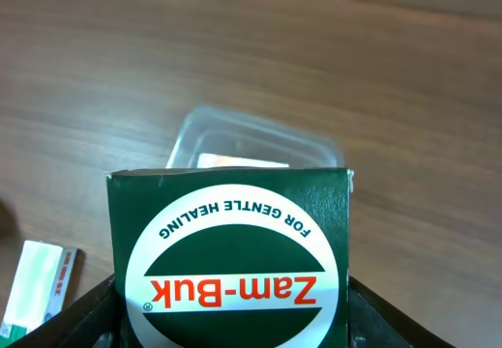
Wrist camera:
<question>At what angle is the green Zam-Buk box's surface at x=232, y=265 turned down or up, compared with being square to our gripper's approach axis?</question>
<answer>Up by 23°.</answer>
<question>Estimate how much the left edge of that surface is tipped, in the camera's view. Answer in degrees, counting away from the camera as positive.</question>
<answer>-1</answer>
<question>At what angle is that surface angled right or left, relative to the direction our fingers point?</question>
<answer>Right by 2°.</answer>
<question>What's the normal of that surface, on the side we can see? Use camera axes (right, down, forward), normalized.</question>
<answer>(0.07, 0.02, -1.00)</answer>
